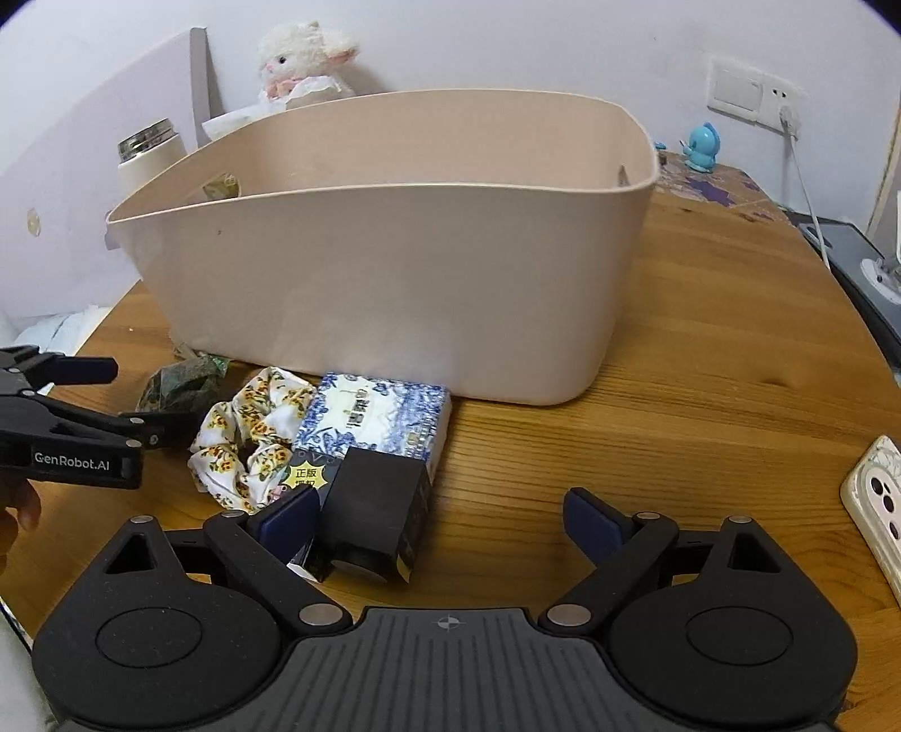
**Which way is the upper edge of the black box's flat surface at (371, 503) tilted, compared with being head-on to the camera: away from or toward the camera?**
away

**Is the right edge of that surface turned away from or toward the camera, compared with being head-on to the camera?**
toward

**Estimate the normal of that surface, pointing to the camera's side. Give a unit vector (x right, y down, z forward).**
[-0.08, -0.70, -0.71]

